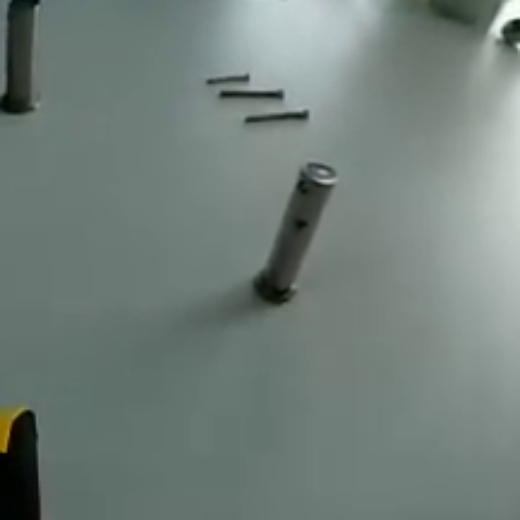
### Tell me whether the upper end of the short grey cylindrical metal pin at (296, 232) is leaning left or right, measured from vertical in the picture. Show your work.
Ends: upper (322, 163); lower (270, 300)
Result: right

